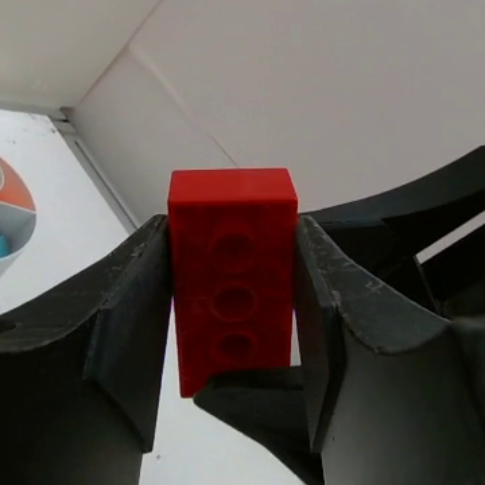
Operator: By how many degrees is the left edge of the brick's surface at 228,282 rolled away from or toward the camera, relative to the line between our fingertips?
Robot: 5° toward
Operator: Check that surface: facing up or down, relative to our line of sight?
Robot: down
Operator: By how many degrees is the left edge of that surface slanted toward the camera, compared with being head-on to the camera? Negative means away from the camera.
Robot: 3
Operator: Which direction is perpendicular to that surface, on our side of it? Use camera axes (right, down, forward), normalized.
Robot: (0.07, 0.48, -0.88)
